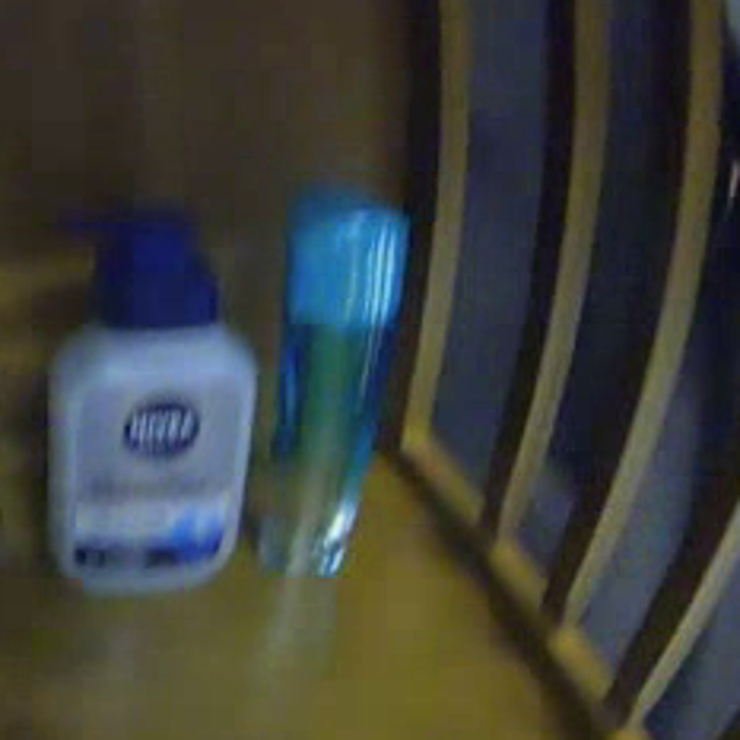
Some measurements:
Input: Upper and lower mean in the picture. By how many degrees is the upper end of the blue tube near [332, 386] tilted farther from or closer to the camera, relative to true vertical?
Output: 2 degrees closer
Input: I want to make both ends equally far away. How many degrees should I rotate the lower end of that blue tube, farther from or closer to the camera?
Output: turn it 33 degrees closer to the camera
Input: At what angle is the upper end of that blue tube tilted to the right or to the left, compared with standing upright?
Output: 1 degree left
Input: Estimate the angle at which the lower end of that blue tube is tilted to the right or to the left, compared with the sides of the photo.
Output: 8 degrees left
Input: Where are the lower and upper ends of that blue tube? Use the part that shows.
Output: [296, 578] and [349, 193]
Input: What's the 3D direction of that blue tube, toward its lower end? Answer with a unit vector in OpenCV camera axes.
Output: x=-0.13, y=0.85, z=0.50
